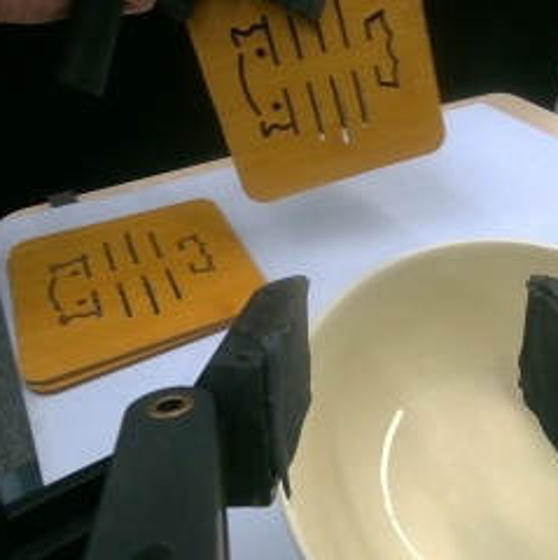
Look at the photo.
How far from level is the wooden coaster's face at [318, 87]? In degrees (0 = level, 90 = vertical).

71 degrees

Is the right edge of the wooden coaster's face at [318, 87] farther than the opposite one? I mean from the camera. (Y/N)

Y

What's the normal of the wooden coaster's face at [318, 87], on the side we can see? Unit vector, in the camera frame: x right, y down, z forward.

[0.10, 0.33, -0.94]

